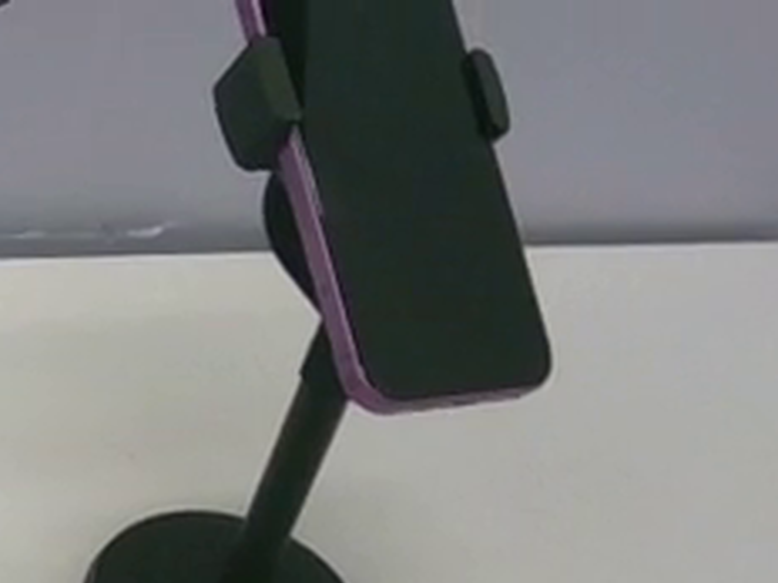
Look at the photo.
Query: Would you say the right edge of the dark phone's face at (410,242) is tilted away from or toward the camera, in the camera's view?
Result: Away
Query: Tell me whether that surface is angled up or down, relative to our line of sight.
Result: Up
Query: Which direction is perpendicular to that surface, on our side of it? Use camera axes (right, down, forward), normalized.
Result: x=0.61, y=-0.38, z=-0.70
